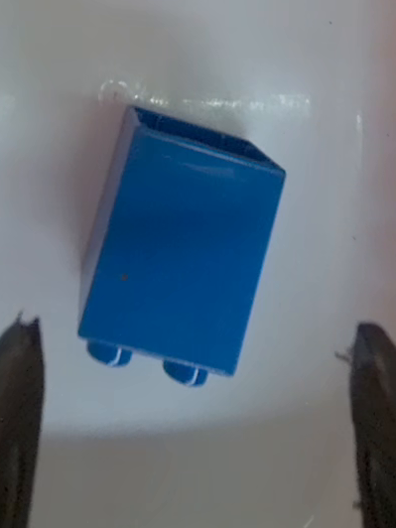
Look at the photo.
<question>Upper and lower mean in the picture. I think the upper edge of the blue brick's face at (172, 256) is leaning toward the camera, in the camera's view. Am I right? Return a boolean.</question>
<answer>True</answer>
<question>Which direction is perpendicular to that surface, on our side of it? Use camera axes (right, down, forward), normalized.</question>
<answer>[0.16, 0.31, -0.94]</answer>
